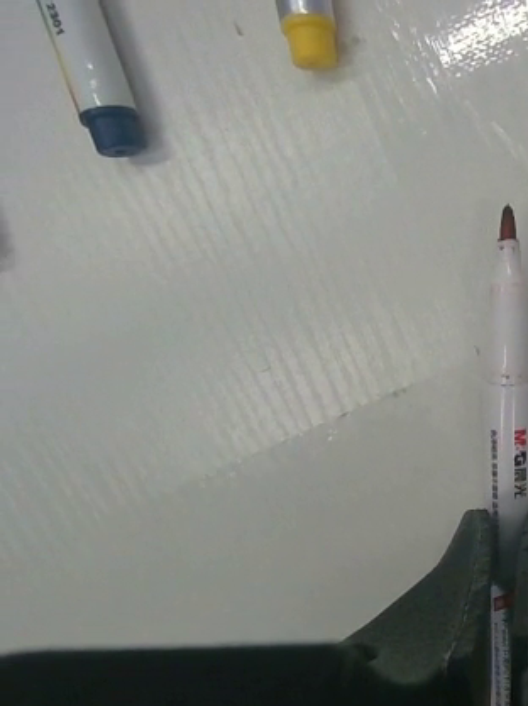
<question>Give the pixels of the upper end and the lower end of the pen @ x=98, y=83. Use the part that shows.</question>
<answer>x=65, y=0 and x=125, y=157</answer>
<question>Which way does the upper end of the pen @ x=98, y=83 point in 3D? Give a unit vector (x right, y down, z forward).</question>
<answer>[-0.30, -0.95, 0.07]</answer>
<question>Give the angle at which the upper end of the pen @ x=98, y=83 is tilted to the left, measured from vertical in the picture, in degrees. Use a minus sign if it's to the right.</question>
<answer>21</answer>
